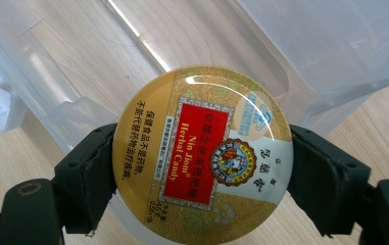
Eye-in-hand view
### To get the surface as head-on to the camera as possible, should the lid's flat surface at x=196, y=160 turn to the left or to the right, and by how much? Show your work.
Normal (right, down, forward): (0.04, 0.02, -1.00)
Result: Turn it 3° left.

